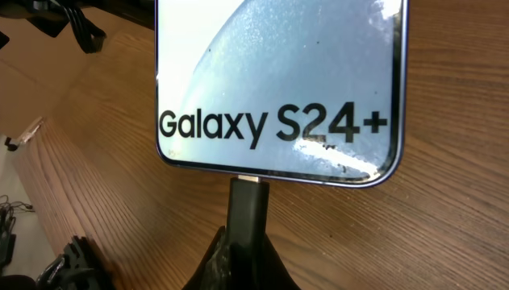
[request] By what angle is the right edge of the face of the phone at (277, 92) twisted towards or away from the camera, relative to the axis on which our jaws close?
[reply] towards the camera by 23 degrees
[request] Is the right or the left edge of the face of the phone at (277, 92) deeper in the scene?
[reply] the left edge
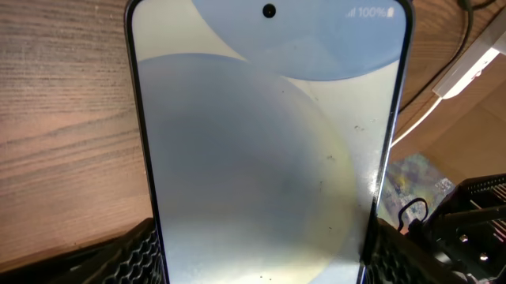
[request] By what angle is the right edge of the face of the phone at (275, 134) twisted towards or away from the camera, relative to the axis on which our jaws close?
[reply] towards the camera by 1 degree
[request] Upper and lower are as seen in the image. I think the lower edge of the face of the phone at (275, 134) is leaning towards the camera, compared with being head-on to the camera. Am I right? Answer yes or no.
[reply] no
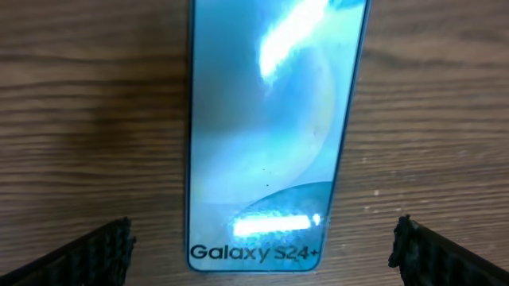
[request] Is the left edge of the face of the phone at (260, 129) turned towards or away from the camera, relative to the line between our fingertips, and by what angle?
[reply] towards the camera by 6 degrees
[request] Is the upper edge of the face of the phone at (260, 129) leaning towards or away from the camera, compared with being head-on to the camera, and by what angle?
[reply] towards the camera by 13 degrees
